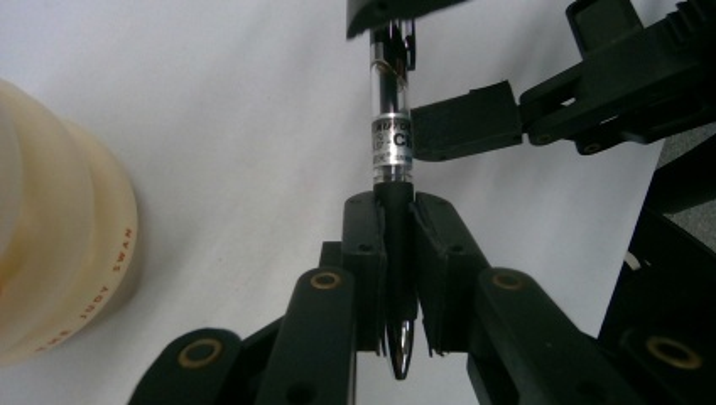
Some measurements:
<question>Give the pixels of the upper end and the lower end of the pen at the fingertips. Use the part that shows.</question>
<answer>(x=385, y=23) and (x=404, y=378)</answer>
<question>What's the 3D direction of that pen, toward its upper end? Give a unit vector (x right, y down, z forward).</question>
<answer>(-0.05, -1.00, 0.05)</answer>
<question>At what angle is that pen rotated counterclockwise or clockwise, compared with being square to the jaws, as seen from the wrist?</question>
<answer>3 deg CCW</answer>
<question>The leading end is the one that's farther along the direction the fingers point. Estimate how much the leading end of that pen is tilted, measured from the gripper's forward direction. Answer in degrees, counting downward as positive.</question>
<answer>-69</answer>
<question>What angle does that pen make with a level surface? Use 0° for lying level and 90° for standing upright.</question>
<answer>8 deg</answer>
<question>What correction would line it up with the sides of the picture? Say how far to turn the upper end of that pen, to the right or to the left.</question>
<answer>turn it 3 deg right</answer>
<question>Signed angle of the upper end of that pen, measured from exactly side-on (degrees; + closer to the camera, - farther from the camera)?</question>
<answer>-4</answer>
